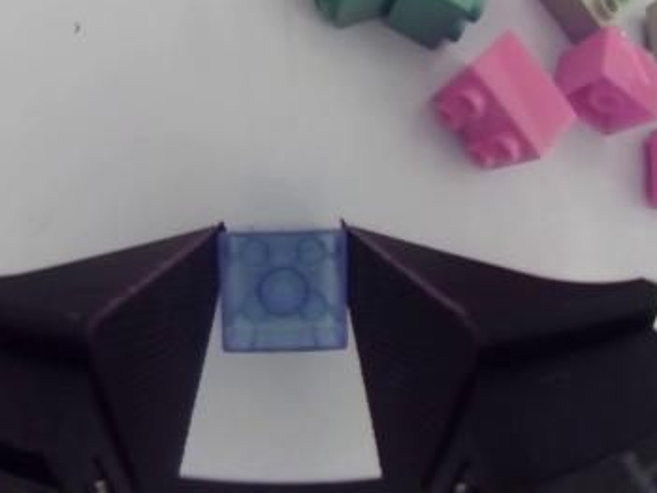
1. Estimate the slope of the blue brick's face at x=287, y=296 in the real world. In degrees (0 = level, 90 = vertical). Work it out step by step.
Normal (right, down, forward): x=0.10, y=0.11, z=-0.99
Up: x=0.10, y=0.09, z=-0.99
Result: 1 deg
